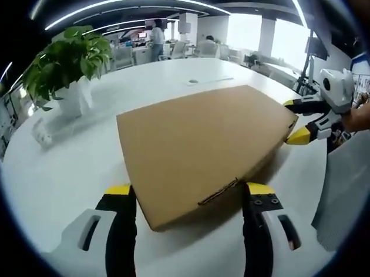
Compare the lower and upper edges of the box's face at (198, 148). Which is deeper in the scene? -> upper
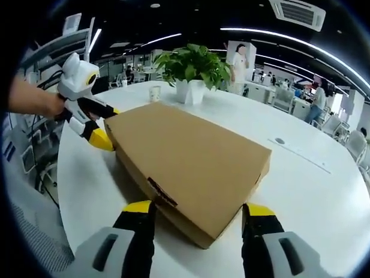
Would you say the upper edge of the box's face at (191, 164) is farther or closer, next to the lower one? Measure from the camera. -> farther
